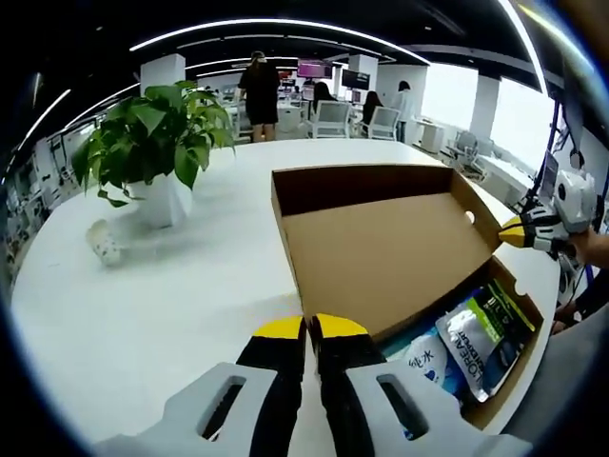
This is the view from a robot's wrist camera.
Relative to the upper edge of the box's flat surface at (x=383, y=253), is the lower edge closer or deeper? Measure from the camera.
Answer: closer
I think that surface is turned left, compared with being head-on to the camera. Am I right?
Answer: nope
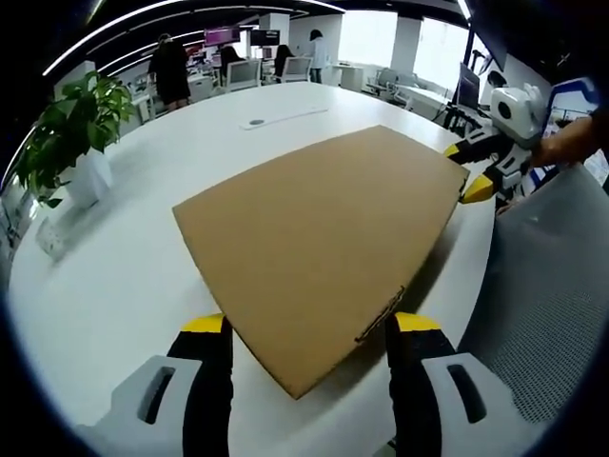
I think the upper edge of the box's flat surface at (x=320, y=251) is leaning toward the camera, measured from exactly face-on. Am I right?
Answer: nope
